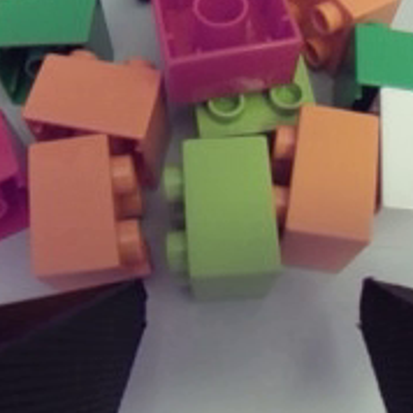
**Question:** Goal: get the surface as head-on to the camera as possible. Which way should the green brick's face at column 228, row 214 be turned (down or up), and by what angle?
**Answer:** turn it 18° down

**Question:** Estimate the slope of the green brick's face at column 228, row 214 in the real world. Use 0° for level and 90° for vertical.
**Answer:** 3°

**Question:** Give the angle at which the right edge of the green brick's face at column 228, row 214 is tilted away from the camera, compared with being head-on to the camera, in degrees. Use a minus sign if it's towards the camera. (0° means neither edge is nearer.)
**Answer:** -2

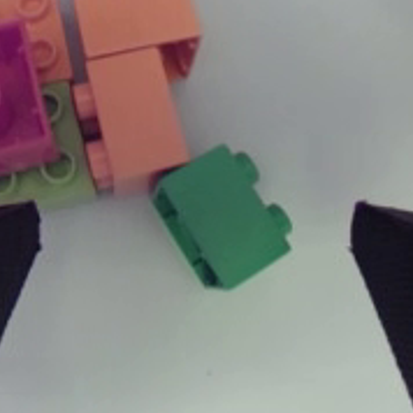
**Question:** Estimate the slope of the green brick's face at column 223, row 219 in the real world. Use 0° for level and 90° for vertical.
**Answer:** 1°

